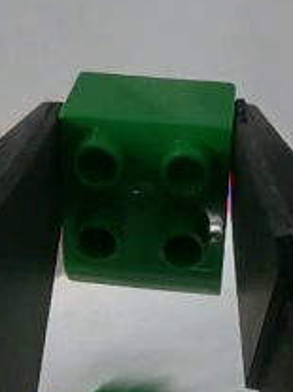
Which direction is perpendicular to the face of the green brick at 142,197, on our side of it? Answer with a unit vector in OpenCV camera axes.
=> (-0.14, 0.46, -0.88)
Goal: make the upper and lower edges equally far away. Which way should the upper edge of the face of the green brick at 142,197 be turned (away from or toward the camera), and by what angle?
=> Turn it away from the camera by 28°.
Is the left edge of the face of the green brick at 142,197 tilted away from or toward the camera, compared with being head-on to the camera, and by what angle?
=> Away by 9°.
